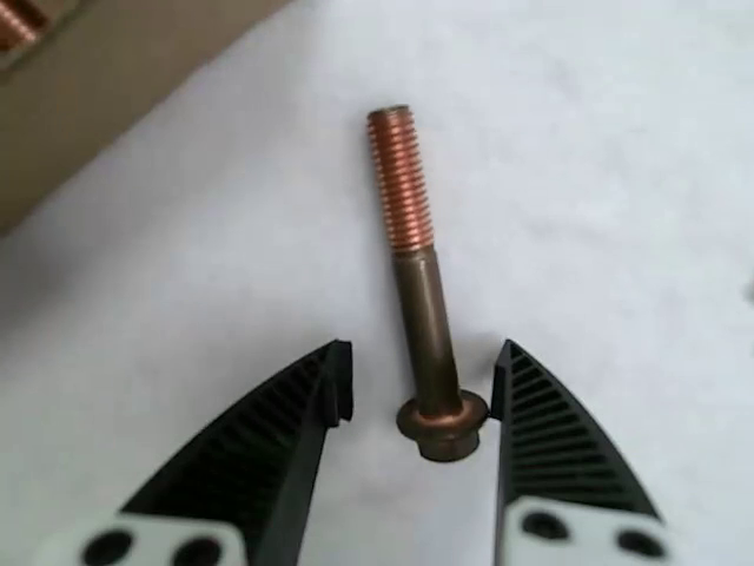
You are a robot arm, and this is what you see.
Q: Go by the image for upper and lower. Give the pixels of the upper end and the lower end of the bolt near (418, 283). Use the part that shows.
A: (387, 107) and (450, 461)
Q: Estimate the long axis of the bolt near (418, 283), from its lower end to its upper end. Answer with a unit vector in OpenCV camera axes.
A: [-0.19, -0.95, -0.25]
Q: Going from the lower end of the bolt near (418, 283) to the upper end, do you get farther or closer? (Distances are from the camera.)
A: Closer
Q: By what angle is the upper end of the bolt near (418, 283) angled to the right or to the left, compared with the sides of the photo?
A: 10° left
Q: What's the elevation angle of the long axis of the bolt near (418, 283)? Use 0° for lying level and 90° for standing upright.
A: 4°
